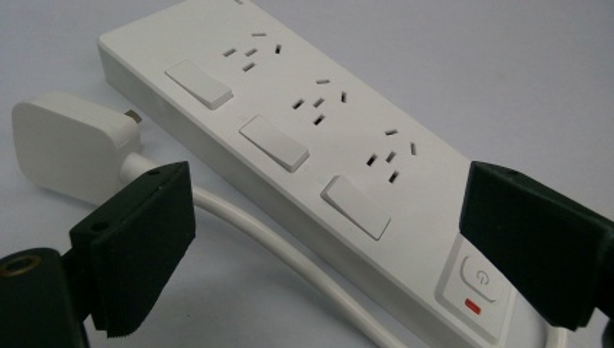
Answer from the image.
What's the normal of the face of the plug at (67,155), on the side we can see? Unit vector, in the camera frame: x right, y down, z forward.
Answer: [-0.09, 0.51, -0.86]
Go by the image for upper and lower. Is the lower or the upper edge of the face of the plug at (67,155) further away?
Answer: The lower edge.
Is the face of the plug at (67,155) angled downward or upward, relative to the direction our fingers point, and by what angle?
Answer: Downward by 13°.
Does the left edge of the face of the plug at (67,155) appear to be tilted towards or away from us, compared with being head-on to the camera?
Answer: Away from us.
